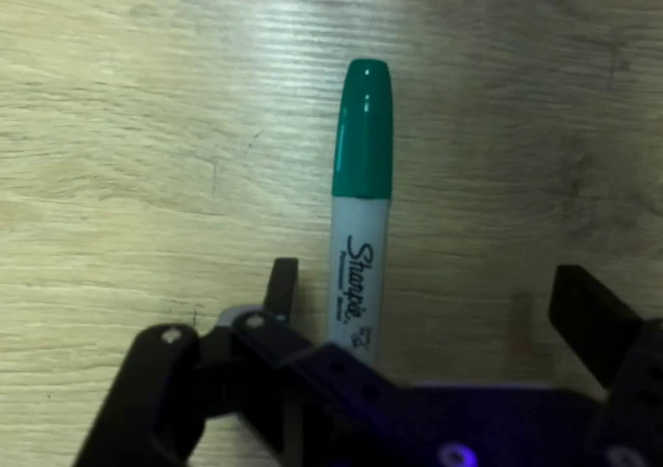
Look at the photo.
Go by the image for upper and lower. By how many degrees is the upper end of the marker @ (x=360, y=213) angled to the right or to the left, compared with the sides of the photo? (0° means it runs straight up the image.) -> right by 3 degrees
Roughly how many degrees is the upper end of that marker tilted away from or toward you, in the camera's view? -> 0 degrees
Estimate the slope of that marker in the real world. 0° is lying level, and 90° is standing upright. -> 1 degree
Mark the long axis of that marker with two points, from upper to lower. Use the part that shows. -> (x=369, y=59) and (x=352, y=363)
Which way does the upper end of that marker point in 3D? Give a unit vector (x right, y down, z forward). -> x=0.05, y=-1.00, z=-0.05
